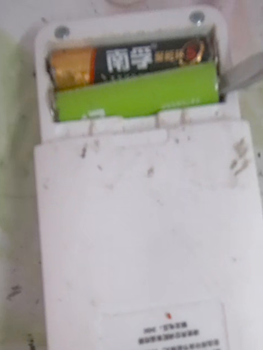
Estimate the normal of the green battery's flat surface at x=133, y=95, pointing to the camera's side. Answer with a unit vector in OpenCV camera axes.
(-0.14, -0.47, -0.87)
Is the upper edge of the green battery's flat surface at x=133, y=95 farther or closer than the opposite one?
Farther
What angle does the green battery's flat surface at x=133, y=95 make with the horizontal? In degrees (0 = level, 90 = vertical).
16°
